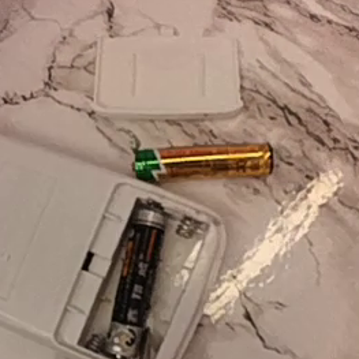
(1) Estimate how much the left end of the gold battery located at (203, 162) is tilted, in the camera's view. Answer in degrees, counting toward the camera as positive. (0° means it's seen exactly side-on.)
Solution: 7
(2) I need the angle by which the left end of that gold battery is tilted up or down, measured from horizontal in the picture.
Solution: 3° down
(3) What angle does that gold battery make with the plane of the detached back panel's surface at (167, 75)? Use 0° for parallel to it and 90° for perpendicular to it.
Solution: 4°
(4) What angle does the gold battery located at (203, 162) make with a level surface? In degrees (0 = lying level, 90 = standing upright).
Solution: 3°
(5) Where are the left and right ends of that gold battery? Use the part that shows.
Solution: (132, 167) and (274, 159)
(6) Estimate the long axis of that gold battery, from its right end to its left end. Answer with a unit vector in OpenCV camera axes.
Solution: [-1.00, 0.07, -0.07]
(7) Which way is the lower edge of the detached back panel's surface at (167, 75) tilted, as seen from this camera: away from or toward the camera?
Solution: toward the camera
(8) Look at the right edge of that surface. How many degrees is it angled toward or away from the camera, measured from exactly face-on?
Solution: 3° toward the camera
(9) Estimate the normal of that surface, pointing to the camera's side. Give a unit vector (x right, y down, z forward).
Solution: [-0.02, -0.35, -0.94]
